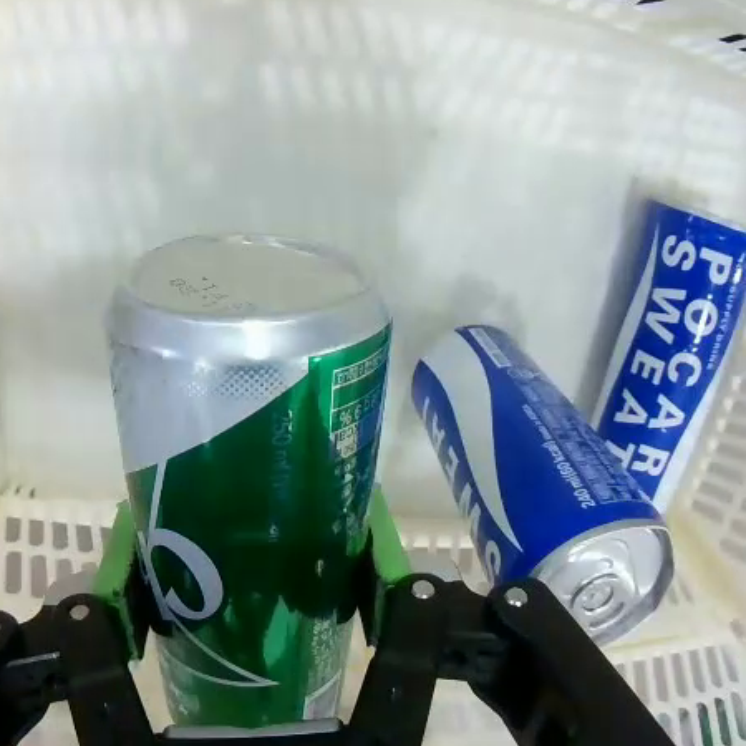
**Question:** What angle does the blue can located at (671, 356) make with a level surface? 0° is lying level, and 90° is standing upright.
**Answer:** 4 degrees.

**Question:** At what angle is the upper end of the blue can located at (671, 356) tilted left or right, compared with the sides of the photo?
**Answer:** 15 degrees right.

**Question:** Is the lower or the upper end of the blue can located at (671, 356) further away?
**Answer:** Lower.

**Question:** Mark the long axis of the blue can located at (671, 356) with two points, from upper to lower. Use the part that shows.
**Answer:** (701, 211) and (626, 497)

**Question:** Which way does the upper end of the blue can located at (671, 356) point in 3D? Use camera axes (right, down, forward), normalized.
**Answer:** [0.16, -0.93, -0.33]

